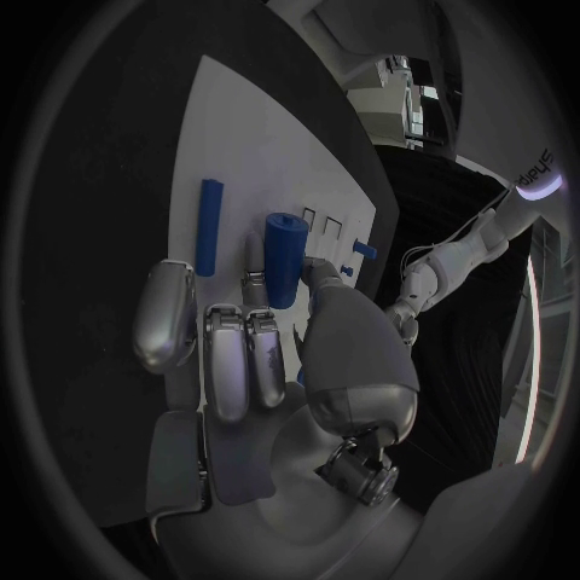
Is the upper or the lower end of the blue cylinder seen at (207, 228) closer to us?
Upper.
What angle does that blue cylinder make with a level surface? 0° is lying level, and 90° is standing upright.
2 degrees.
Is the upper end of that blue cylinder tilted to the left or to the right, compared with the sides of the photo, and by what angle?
7 degrees right.
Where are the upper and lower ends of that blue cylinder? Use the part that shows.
(214, 179) and (203, 276)
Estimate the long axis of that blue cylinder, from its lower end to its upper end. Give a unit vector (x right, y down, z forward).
[0.26, -0.90, -0.34]
